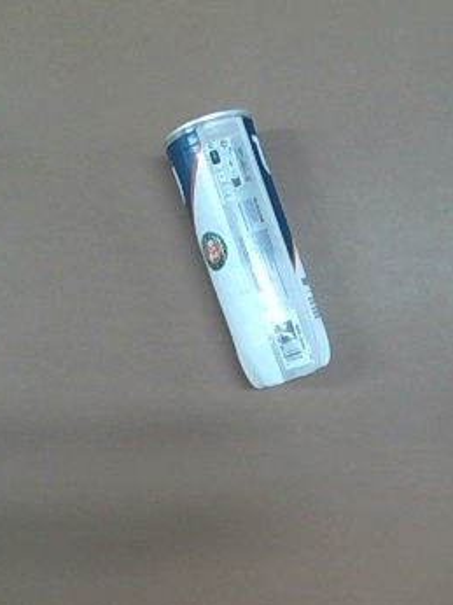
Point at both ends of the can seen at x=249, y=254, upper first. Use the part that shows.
x=197, y=119 and x=296, y=378

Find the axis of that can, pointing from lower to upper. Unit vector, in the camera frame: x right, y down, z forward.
x=-0.36, y=-0.93, z=0.07

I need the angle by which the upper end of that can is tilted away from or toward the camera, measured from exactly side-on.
7 degrees away

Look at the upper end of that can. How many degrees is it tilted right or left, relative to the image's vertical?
21 degrees left

